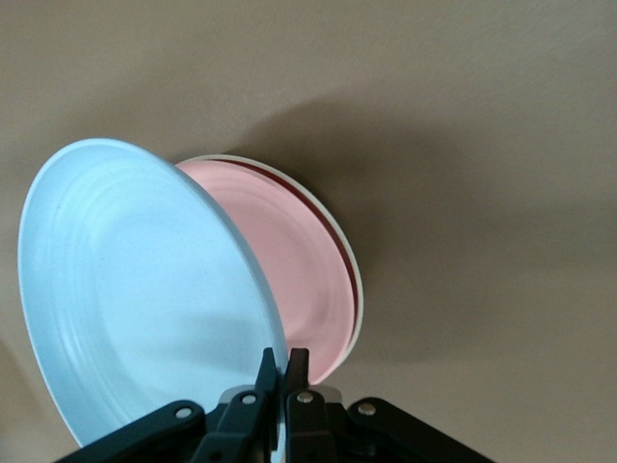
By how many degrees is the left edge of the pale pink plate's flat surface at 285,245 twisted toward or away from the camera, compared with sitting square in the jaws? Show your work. Normal (right, down, forward): (-0.39, 0.33, -0.86)
Line between the fingertips: (1.00, -0.01, 0.00)
Result: Away by 23 degrees
